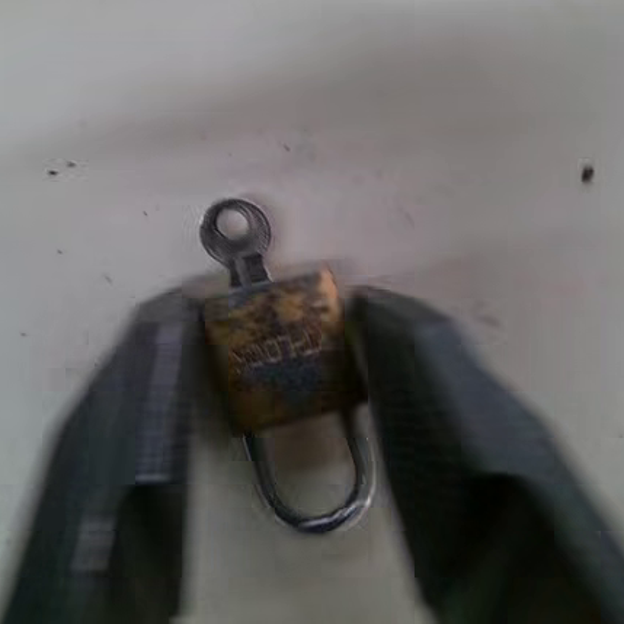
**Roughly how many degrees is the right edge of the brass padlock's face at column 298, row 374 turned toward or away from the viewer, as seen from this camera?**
Away by 7 degrees

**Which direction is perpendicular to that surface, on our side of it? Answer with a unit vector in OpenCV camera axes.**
[0.15, -0.05, -0.99]

